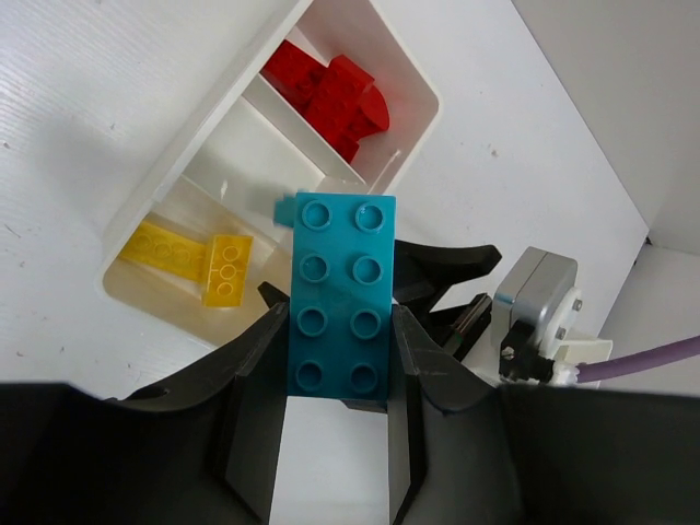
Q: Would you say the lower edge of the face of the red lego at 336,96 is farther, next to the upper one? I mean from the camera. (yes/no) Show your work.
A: Normal (right, down, forward): (-0.23, 0.57, -0.79)
Result: yes
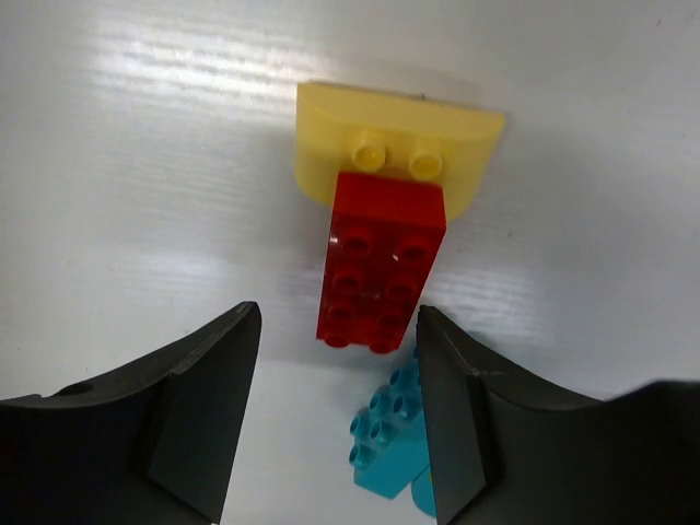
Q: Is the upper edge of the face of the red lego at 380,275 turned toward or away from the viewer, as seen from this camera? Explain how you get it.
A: Normal (right, down, forward): (-0.09, 0.67, -0.74)
Result: toward the viewer
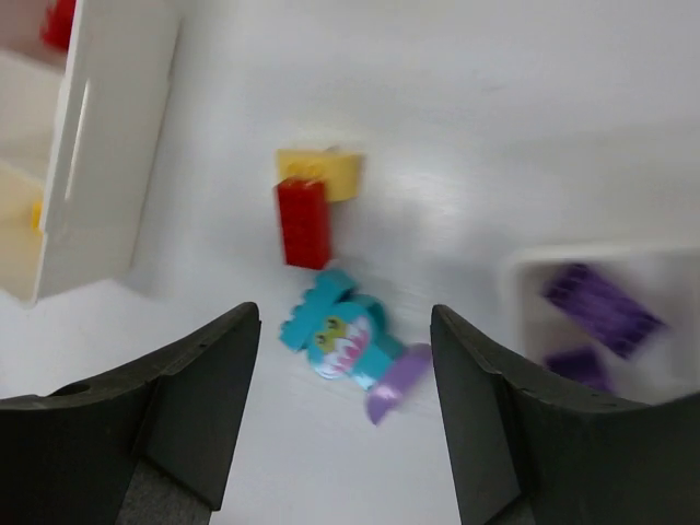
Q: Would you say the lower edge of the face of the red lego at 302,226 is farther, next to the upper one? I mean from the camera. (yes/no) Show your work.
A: Normal (right, down, forward): (-0.36, 0.40, -0.84)
Result: yes
